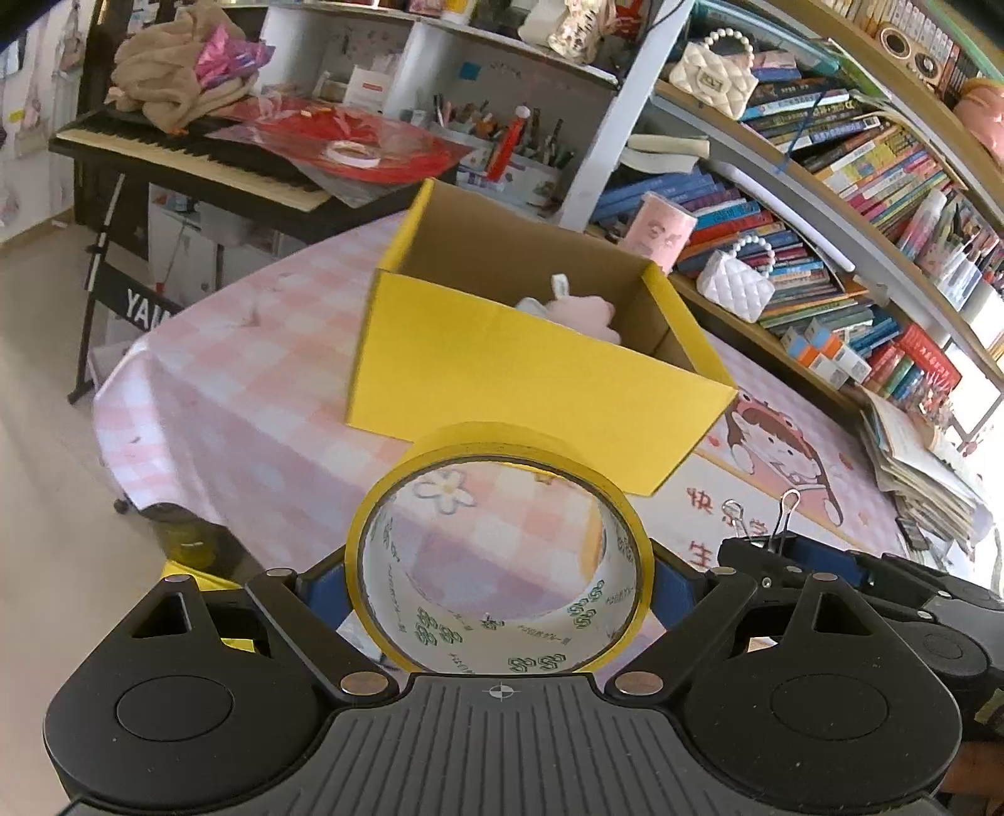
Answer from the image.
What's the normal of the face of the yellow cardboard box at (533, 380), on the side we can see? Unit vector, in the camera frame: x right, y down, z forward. [0.01, 0.67, -0.75]
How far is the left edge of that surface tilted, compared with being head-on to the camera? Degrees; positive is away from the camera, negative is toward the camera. -4
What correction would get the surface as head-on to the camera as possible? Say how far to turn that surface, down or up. Turn it up by 39 deg
